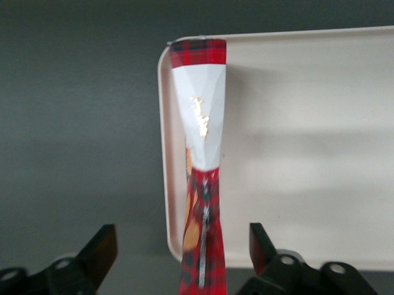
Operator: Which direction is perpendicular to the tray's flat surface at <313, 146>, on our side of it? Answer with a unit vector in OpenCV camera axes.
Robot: [-0.09, 0.15, -0.98]
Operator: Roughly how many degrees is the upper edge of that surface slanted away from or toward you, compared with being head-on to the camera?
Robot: Toward by 9 degrees.
